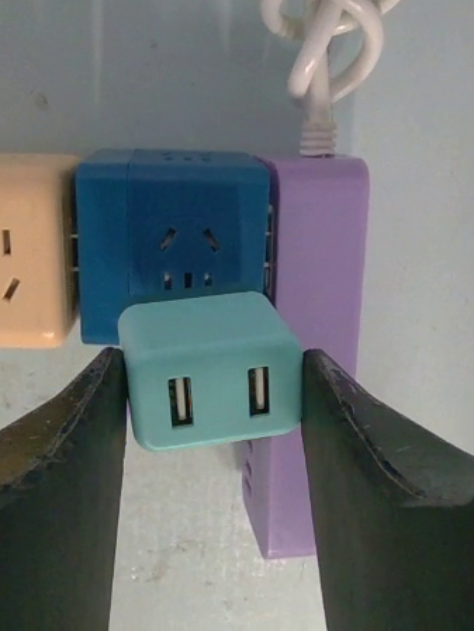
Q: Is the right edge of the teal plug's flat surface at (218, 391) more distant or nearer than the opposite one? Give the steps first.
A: Normal (right, down, forward): (0.16, 0.26, -0.95)
Result: more distant
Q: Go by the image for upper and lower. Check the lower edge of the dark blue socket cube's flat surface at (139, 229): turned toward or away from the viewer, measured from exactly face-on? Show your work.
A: Normal (right, down, forward): (0.13, 0.31, -0.94)
Result: away
